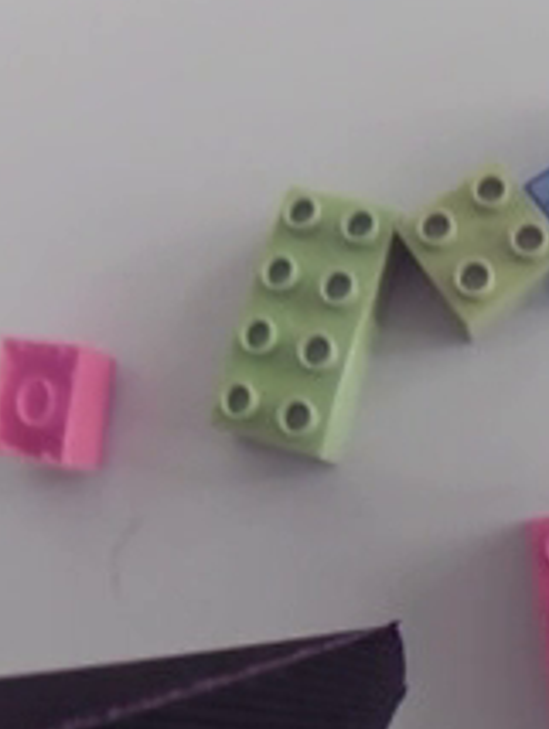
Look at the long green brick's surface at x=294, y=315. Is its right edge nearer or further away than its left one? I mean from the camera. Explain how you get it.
Normal (right, down, forward): x=-0.30, y=-0.20, z=-0.93
Result: Nearer

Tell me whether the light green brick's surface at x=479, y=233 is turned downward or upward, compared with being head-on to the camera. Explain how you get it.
Normal (right, down, forward): x=-0.33, y=-0.19, z=-0.93
Result: Upward

